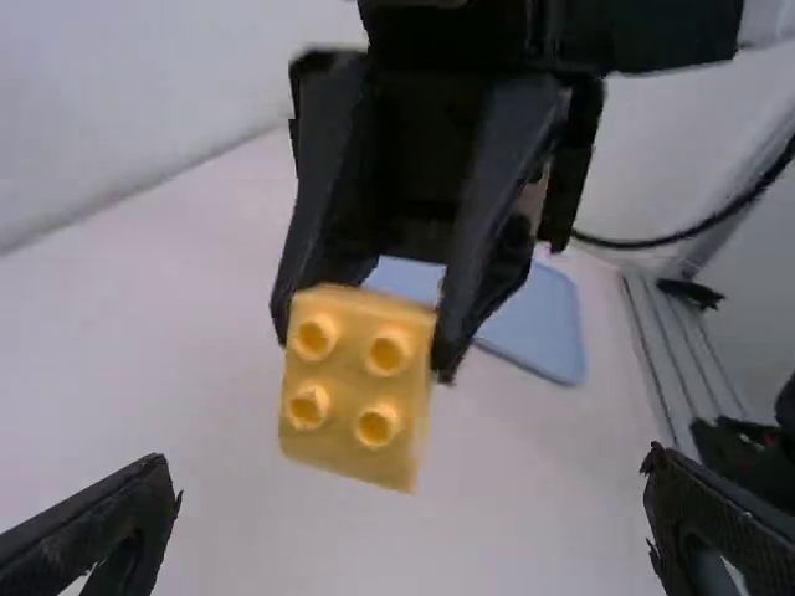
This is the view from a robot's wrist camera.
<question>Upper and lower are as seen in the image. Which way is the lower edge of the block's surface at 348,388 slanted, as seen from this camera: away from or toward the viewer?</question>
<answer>Away.</answer>
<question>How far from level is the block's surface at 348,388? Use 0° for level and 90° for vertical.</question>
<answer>73°.</answer>
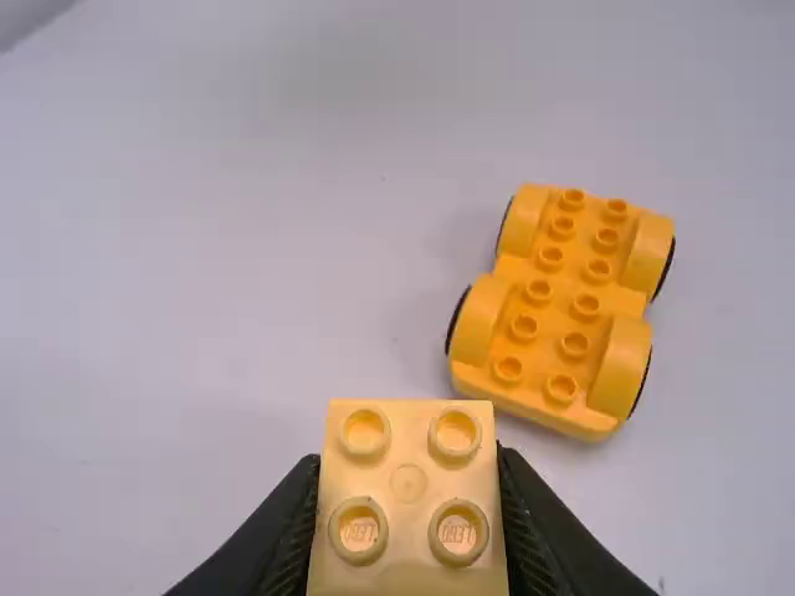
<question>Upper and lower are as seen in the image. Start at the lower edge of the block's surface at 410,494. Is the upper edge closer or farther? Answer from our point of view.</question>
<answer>Farther.</answer>
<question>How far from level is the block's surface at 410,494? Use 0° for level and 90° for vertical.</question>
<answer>6°.</answer>
